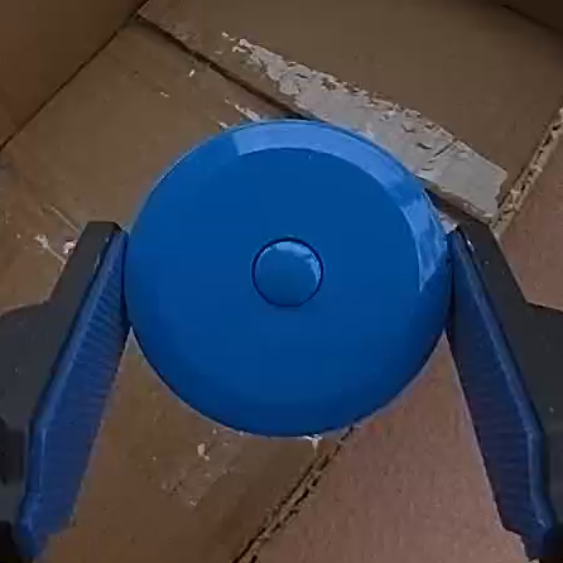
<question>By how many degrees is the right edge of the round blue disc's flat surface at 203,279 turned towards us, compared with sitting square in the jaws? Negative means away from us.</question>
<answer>2</answer>
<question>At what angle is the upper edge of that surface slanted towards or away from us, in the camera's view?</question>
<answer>7° away from us</answer>
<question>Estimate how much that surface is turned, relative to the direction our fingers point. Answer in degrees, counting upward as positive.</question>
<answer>40</answer>
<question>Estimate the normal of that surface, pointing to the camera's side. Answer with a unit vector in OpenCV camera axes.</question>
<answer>[-0.03, -0.12, -0.99]</answer>
